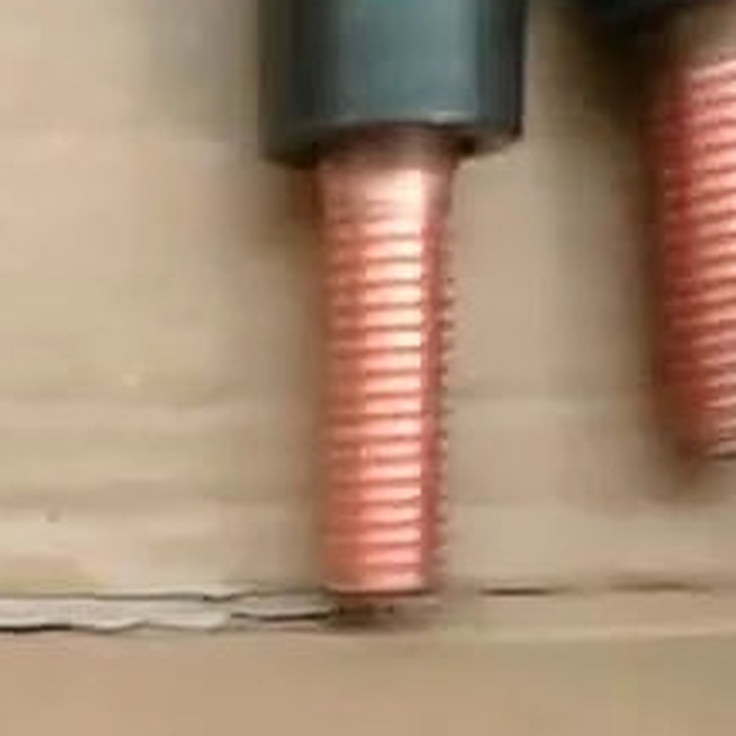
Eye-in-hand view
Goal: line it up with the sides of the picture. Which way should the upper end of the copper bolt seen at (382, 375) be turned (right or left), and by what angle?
turn it 1° left
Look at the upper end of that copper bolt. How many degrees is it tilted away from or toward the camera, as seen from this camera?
1° away from the camera
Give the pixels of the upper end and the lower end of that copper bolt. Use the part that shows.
(388, 128) and (377, 609)
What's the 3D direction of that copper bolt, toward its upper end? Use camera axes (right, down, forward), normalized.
x=0.00, y=-1.00, z=0.03
